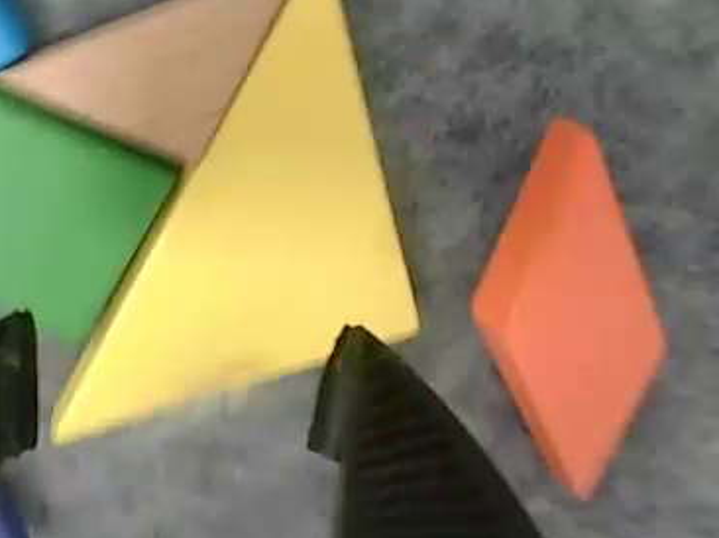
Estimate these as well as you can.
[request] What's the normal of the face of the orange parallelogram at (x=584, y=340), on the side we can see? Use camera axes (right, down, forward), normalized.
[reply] [0.42, 0.45, -0.79]
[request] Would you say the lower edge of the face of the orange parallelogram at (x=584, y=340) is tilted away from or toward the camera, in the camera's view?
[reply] Away.
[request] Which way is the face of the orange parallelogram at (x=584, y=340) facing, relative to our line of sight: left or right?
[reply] Right.
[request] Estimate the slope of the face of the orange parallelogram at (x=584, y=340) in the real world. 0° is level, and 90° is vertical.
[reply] 11°.
